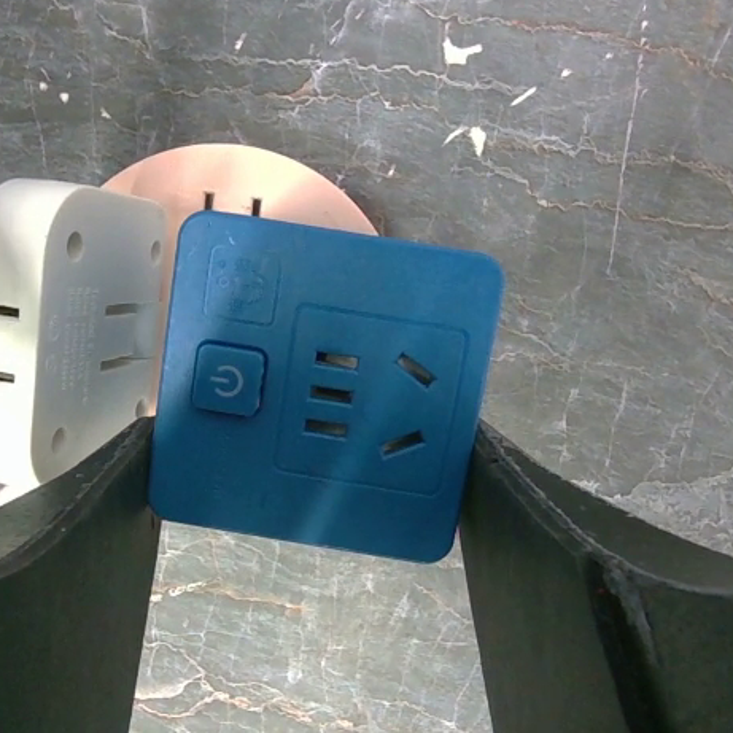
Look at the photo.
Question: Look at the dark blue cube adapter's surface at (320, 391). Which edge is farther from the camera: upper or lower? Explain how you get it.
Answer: Normal (right, down, forward): [0.03, 0.13, -0.99]
Result: lower

